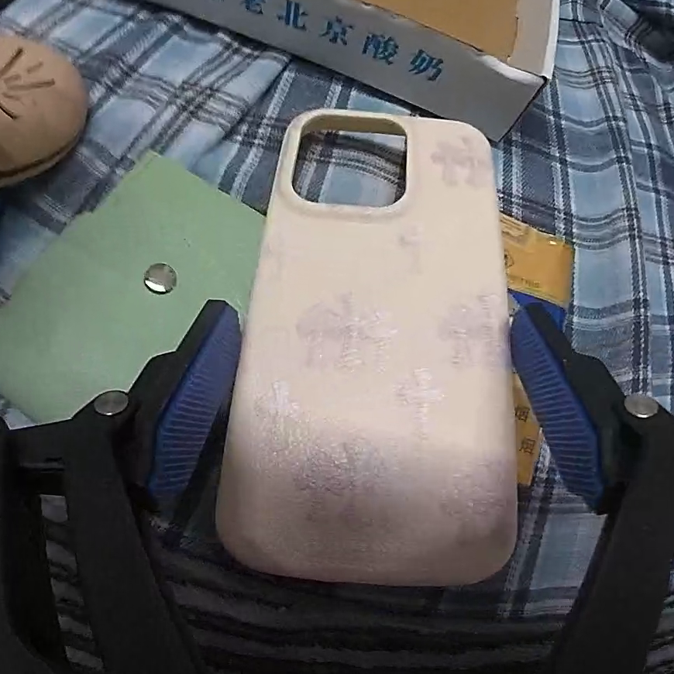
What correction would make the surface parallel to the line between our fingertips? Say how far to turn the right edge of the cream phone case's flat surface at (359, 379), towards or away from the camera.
turn it 3 degrees towards the camera
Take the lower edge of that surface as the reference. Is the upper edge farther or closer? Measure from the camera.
farther
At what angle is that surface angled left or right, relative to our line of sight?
2 degrees right
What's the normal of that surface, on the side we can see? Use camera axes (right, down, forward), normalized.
(0.00, -0.36, -0.93)
